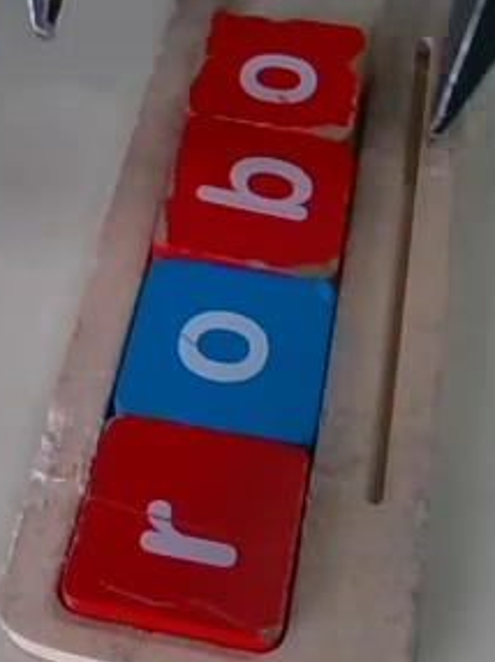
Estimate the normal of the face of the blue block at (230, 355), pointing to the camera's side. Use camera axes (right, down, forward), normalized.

x=0.09, y=-0.59, z=-0.81

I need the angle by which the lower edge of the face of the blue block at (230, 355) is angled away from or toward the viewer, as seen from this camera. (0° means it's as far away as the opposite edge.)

35° toward the viewer

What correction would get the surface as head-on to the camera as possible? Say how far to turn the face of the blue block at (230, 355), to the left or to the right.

Turn it 5° to the left

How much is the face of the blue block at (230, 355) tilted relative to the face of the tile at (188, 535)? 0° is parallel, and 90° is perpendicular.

2°

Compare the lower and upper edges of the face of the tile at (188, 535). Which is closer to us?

The lower edge

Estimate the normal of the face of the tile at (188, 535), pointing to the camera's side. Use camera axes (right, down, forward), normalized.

x=0.11, y=-0.57, z=-0.81

